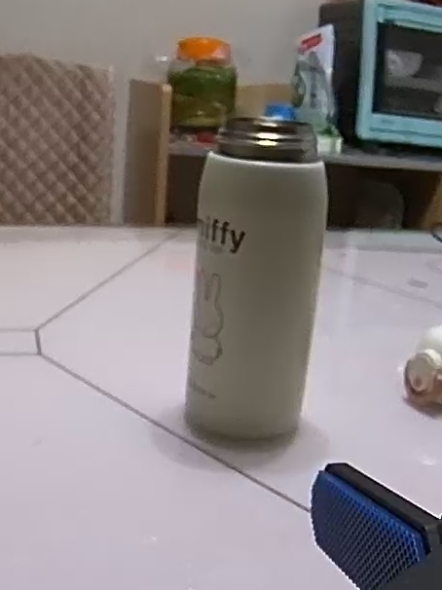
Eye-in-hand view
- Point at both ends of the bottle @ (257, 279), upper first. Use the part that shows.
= (263, 118) and (246, 440)
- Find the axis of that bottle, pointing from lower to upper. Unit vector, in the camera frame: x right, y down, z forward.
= (0.04, -0.96, -0.28)
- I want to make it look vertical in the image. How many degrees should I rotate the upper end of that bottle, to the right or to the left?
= Turn it 3 degrees to the left.
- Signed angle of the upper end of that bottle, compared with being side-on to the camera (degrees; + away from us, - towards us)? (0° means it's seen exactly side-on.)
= -15
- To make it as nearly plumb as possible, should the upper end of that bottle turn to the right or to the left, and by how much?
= Turn it 3 degrees to the right.
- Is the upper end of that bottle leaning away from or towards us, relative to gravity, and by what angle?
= 2 degrees away from us.
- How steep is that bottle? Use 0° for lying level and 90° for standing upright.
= 87 degrees.
